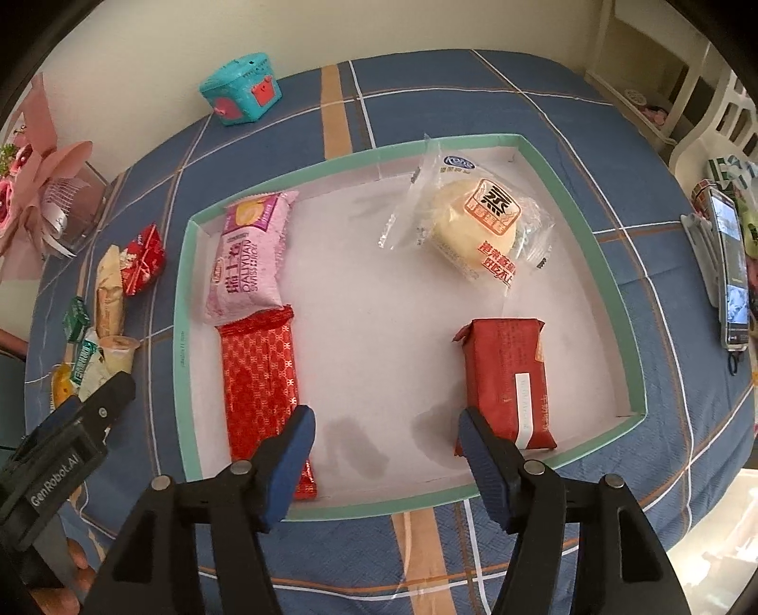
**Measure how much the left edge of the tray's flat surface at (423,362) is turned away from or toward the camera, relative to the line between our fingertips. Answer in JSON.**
{"direction": "away", "degrees": 7}

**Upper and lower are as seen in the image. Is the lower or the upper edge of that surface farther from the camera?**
The upper edge.

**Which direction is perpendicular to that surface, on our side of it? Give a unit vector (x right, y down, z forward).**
x=-0.14, y=-0.33, z=-0.93

